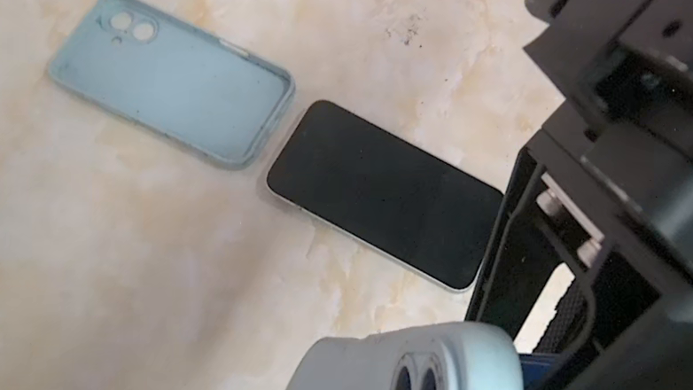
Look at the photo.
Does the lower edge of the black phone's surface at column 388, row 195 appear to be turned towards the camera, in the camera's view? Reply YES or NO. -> YES
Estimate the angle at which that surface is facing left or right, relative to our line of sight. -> 0 degrees
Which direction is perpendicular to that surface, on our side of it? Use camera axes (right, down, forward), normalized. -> (-0.07, -0.38, -0.92)
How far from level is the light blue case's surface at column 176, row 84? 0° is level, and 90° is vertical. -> 0 degrees
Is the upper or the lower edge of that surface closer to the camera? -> The lower edge
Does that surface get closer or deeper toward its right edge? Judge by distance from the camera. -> Closer
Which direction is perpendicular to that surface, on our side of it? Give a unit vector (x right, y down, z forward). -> (-0.07, -0.39, -0.92)
